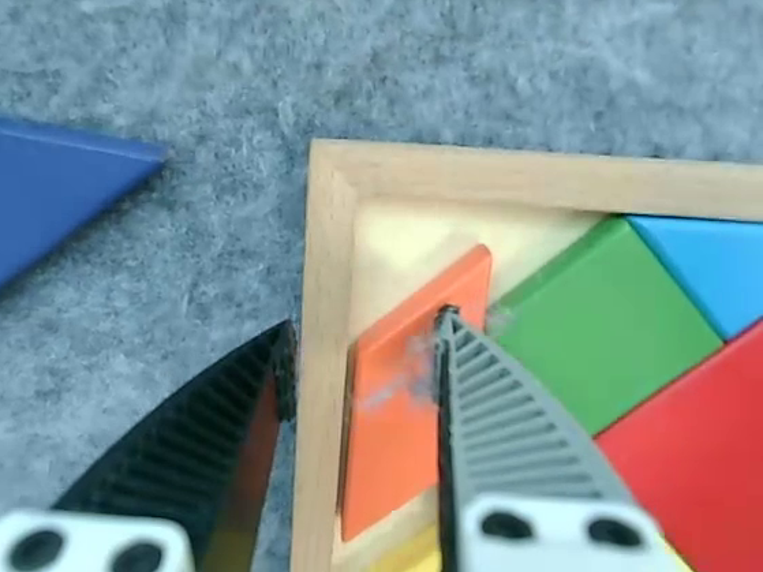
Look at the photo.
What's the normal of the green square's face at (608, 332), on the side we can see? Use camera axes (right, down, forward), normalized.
x=0.07, y=0.34, z=-0.94
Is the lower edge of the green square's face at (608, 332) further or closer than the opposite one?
further
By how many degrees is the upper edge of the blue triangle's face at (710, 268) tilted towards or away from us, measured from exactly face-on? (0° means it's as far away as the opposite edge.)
21 deg towards
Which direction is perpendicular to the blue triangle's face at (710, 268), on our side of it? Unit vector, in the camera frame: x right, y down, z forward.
x=0.07, y=0.34, z=-0.94
